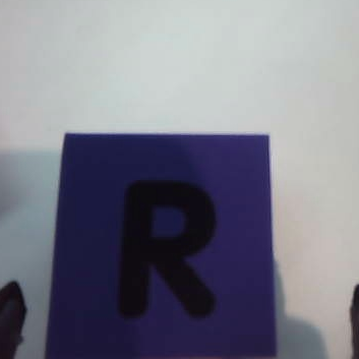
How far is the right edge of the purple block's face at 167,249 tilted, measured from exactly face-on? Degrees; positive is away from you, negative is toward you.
-5
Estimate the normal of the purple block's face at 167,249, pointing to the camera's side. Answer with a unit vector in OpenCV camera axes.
x=-0.06, y=-0.13, z=-0.99
